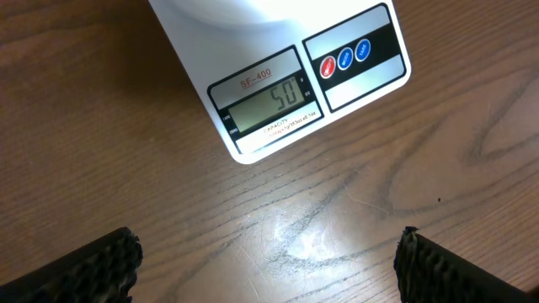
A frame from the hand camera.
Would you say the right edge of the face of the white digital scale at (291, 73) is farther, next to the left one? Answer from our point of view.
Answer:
Yes.
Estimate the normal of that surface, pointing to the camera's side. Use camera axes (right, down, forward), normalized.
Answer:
[0.18, 0.22, -0.96]
